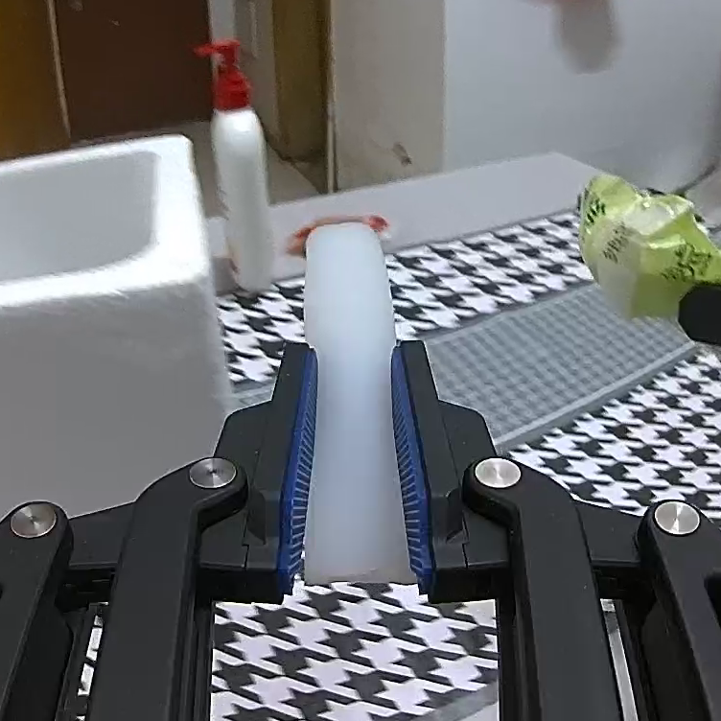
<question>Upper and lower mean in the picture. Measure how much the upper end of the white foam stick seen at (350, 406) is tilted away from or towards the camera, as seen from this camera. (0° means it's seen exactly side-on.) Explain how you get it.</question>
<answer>Ends: upper (337, 225); lower (364, 585)
Axis, lower to upper (right, down, forward): (-0.07, -0.79, 0.60)
Result: 36° away</answer>
